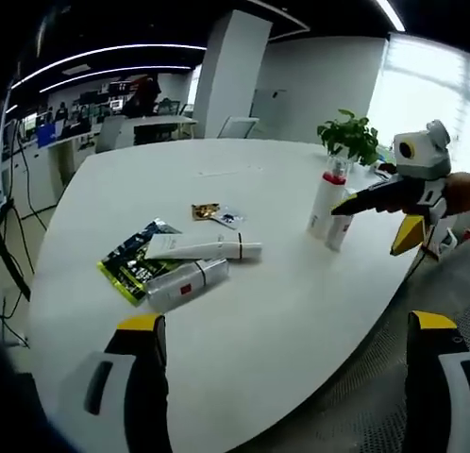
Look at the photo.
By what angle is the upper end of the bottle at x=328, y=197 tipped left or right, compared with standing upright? Right by 2°.
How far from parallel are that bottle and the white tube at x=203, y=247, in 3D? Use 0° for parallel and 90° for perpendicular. 82°.
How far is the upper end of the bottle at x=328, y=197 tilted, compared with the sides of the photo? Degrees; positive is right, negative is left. 20
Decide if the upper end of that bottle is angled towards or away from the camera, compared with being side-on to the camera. Towards.
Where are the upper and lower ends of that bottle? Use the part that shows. x=342, y=157 and x=313, y=236
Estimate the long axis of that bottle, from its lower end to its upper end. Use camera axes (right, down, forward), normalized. [0.13, -0.85, -0.52]
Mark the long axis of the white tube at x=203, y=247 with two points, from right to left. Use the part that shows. x=261, y=246 and x=145, y=246
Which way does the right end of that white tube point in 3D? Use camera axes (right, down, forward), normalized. [1.00, 0.00, 0.00]
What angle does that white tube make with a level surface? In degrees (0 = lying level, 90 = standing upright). 4°.
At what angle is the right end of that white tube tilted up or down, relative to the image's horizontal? 0°.
